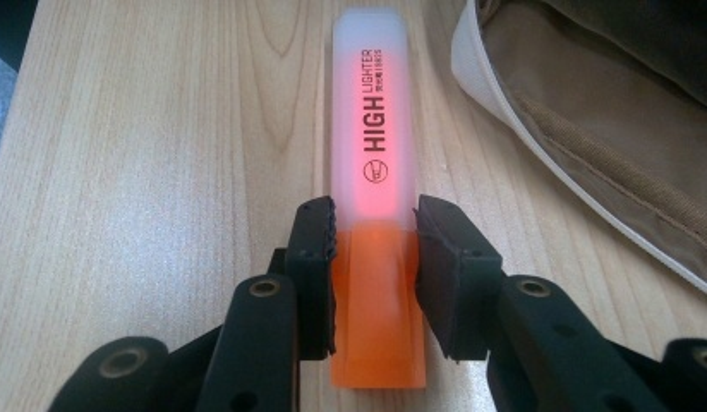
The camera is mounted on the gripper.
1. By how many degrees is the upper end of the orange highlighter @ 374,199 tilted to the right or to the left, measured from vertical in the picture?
Left by 2 degrees
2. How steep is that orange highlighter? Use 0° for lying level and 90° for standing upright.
4 degrees
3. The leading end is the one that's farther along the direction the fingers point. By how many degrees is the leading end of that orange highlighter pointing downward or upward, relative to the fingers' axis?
Up by 48 degrees
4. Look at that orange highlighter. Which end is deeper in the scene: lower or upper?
Upper
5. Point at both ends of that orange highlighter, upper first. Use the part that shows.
368,8 and 378,387
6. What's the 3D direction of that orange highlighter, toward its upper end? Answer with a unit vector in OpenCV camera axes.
[0.00, -0.92, 0.40]
